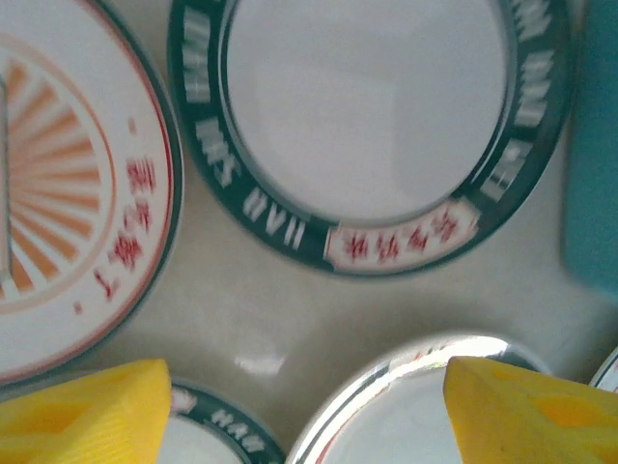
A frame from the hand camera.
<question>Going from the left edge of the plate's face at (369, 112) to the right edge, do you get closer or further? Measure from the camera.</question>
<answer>Further</answer>
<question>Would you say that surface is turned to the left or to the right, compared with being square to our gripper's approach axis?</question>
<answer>To the right</answer>
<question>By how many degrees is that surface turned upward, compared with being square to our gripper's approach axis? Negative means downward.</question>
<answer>15</answer>
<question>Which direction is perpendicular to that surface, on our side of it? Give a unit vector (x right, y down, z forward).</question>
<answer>x=0.20, y=0.18, z=-0.96</answer>
